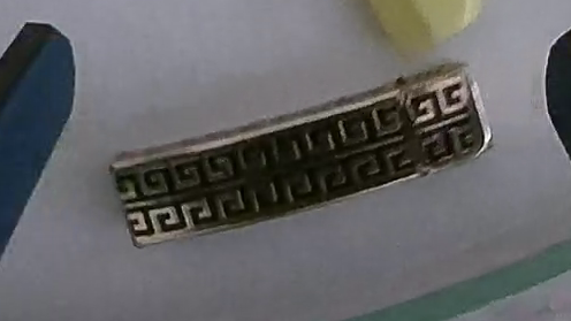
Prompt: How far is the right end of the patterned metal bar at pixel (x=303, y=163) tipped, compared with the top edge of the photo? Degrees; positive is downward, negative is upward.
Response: -17

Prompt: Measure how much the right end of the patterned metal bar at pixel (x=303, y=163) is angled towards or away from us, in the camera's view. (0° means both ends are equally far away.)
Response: 0°.

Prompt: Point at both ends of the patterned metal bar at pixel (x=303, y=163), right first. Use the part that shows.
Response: (x=480, y=101) and (x=121, y=210)

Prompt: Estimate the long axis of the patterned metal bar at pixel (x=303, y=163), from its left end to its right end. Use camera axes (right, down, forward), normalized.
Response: x=0.95, y=-0.30, z=-0.02

